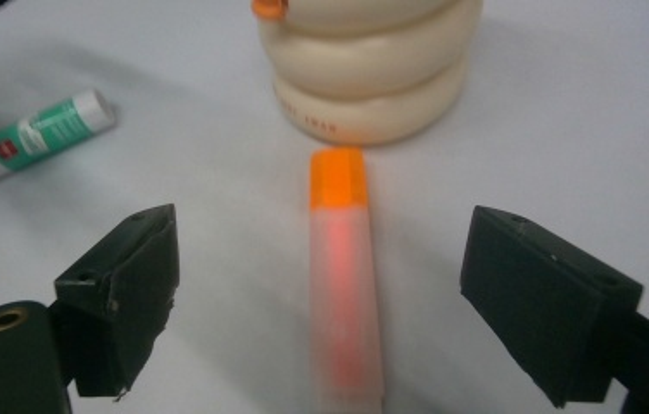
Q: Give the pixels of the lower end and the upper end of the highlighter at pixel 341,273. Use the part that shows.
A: 351,413 and 332,150
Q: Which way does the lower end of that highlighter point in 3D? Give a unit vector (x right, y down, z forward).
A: (0.05, 0.86, -0.51)
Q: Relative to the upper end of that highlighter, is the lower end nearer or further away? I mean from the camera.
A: Nearer.
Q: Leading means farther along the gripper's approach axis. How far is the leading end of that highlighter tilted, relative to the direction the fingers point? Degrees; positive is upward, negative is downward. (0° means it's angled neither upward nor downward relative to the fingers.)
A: 41
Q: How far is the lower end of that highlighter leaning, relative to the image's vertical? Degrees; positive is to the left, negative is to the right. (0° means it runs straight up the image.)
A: -4
